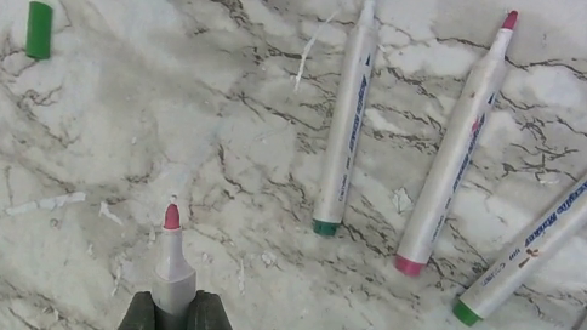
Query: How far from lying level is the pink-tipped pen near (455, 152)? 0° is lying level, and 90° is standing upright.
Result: 0 deg
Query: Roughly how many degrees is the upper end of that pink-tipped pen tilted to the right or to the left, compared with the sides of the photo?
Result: 22 deg to the right
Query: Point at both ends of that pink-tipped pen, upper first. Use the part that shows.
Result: (513, 10) and (405, 273)
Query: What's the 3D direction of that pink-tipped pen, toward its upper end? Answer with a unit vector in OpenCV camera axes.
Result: x=0.31, y=-0.95, z=-0.03
